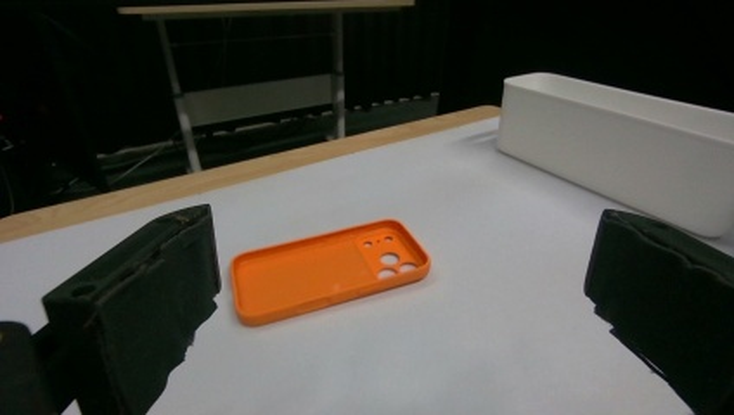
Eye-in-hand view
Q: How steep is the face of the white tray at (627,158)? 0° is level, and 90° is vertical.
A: 86°
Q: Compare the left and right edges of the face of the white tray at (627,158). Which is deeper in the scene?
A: Left
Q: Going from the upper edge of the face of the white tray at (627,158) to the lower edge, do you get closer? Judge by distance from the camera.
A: No
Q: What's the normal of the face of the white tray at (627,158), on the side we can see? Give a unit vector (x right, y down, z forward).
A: x=-0.82, y=0.35, z=-0.45
